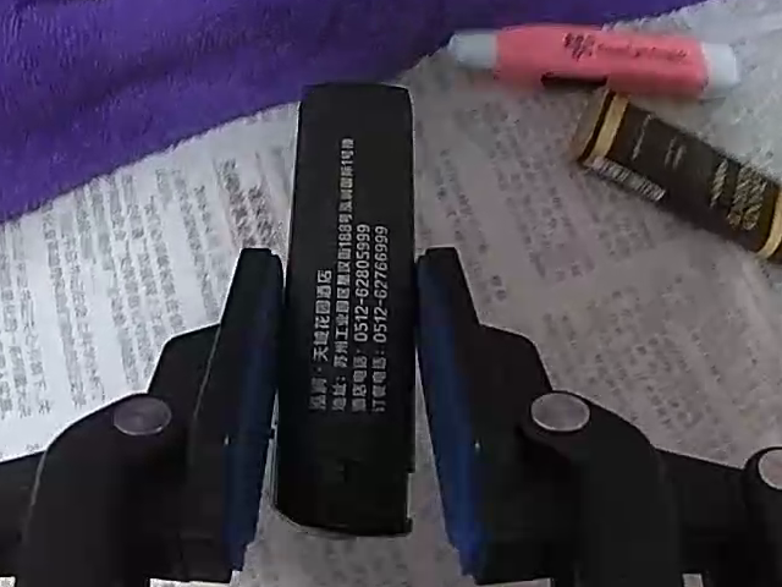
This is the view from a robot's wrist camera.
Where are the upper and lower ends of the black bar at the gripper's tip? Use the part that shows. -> (349, 84) and (342, 537)
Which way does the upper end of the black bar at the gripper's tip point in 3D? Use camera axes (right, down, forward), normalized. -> x=-0.01, y=-0.96, z=0.28
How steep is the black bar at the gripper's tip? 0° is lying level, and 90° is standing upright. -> 0°
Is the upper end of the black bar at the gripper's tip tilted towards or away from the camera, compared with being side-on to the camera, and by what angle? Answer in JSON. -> {"direction": "away", "degrees": 16}
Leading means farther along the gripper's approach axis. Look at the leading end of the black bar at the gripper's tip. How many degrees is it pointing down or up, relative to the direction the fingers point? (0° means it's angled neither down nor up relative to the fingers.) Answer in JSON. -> {"direction": "up", "degrees": 42}
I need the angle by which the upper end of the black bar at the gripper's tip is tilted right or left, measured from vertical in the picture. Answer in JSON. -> {"direction": "right", "degrees": 1}
